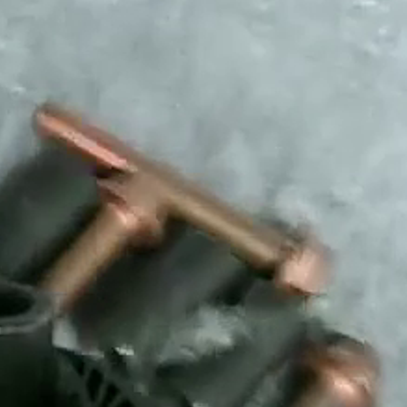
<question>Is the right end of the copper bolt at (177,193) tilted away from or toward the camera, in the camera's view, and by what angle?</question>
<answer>toward by 2°</answer>
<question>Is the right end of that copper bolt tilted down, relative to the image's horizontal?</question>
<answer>yes</answer>
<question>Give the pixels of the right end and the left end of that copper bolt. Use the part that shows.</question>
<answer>(326,282) and (37,109)</answer>
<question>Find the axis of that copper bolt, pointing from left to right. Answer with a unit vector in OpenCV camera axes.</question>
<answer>x=0.85, y=0.52, z=0.00</answer>
